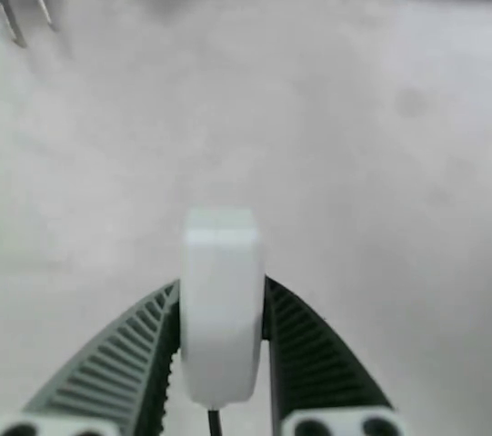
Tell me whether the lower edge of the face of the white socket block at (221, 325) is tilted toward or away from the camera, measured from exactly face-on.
away
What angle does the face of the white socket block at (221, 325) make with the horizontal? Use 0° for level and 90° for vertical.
3 deg
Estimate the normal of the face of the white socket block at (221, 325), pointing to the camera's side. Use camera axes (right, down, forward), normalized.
x=0.02, y=0.27, z=-0.96
